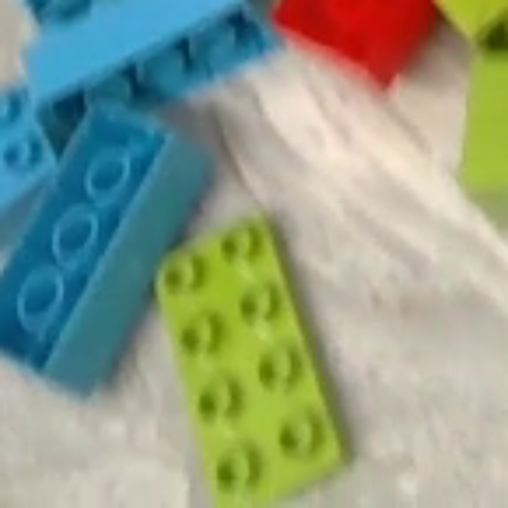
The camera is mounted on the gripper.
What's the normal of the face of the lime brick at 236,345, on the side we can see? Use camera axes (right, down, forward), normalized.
(-0.37, -0.29, -0.88)
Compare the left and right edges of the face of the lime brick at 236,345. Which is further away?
the left edge
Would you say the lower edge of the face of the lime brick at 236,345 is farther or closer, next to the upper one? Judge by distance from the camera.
closer
